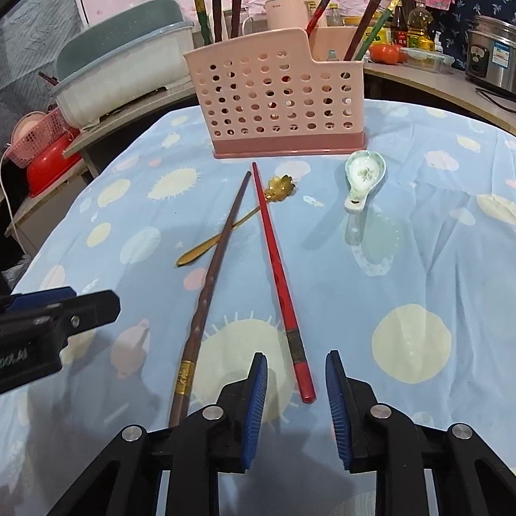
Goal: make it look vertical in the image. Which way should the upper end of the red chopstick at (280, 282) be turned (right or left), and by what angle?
turn it 13° right
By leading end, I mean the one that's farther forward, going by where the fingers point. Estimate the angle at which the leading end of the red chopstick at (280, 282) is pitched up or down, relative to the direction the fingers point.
39° up
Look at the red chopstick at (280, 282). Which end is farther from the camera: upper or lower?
upper
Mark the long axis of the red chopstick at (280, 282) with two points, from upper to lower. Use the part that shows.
(253, 162) and (309, 403)
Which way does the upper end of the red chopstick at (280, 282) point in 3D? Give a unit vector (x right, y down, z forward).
(-0.12, -0.71, 0.70)
